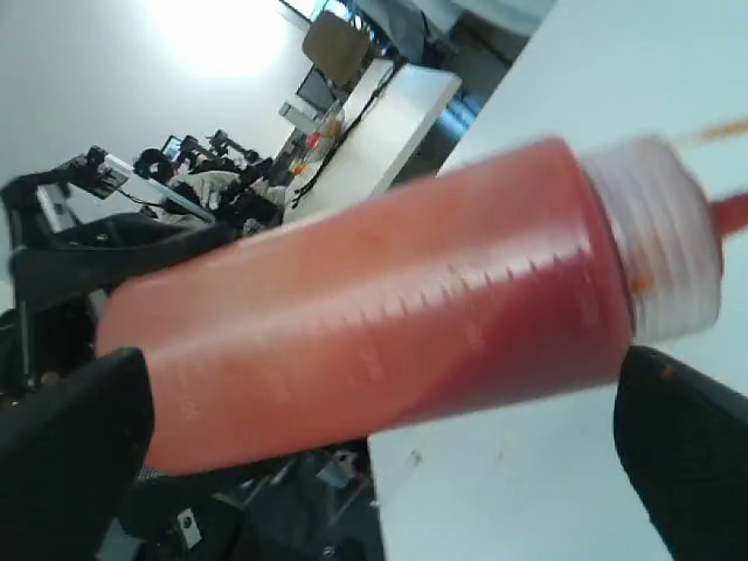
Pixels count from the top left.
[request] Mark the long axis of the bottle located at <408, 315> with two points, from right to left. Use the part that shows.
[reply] <716, 226> and <110, 403>
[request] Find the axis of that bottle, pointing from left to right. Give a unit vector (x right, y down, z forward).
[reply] x=0.93, y=-0.29, z=-0.25
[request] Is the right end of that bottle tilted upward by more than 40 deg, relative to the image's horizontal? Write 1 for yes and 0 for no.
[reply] 0
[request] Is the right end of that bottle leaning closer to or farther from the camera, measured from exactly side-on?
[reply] Closer.
